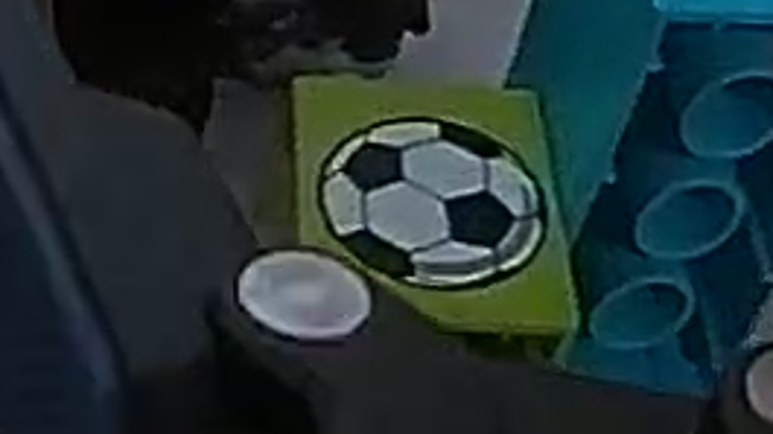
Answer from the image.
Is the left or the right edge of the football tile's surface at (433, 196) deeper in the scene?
Right.

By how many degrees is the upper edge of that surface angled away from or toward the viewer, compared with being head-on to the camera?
Away by 46 deg.

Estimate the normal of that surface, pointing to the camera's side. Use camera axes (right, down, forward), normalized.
x=0.22, y=-0.69, z=-0.69

